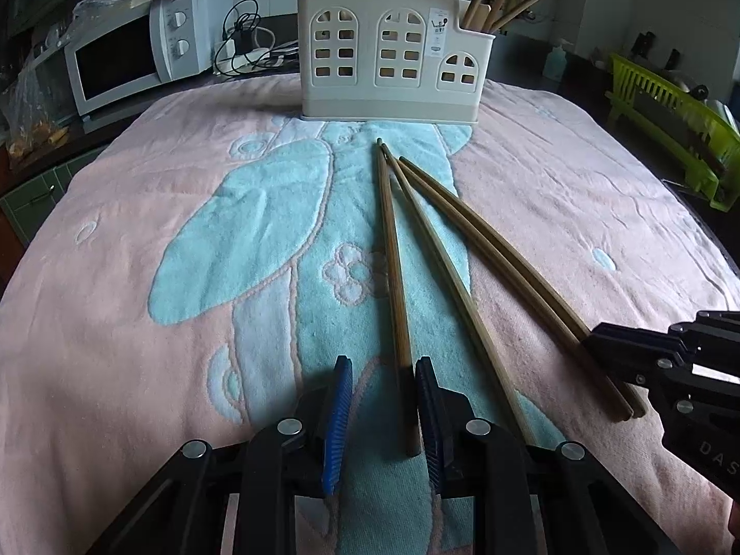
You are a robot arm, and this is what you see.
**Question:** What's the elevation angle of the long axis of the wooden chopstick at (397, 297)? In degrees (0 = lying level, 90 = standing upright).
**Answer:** 0 degrees

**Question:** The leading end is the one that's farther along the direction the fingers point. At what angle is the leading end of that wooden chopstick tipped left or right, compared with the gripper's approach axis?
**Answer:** left by 4 degrees

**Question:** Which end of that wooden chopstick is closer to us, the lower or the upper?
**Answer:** lower

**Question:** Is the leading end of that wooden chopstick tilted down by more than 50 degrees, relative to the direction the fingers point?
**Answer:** no

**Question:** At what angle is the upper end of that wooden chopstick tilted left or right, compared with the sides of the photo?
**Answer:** left by 6 degrees

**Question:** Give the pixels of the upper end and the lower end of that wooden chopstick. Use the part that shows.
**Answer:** (378, 138) and (413, 456)

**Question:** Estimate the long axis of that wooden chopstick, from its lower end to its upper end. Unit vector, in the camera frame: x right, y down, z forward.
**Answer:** [-0.04, -0.77, 0.64]

